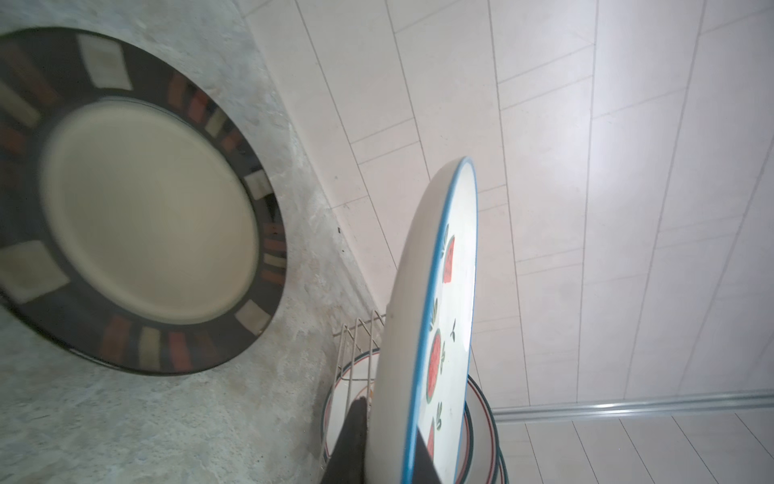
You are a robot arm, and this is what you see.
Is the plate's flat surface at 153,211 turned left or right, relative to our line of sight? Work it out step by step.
Normal (right, down, forward): x=0.95, y=-0.21, z=-0.24
Result: Right

